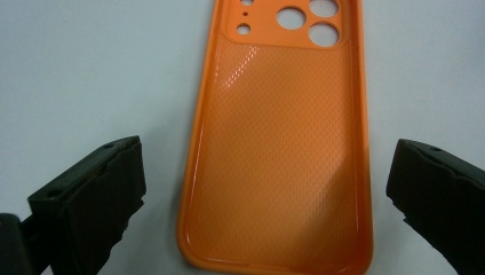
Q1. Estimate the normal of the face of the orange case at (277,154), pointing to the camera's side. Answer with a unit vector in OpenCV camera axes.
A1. x=-0.02, y=-0.32, z=-0.95

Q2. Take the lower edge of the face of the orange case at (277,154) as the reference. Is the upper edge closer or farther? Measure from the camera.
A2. Farther

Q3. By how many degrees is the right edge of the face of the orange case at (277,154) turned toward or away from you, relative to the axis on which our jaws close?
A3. Toward me by 1°

